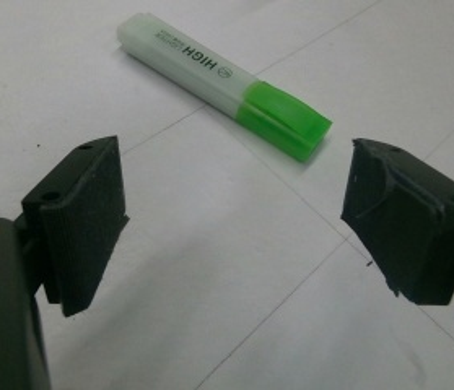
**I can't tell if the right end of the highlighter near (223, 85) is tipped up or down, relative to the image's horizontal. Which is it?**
Down

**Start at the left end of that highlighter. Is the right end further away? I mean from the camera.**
No

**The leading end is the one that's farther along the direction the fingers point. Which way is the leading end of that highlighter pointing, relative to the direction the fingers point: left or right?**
Left

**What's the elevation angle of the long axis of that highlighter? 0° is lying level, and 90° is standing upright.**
0°

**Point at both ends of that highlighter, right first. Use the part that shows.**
(318, 142) and (120, 23)

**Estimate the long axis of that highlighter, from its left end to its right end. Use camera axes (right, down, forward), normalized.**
x=0.80, y=0.56, z=-0.20

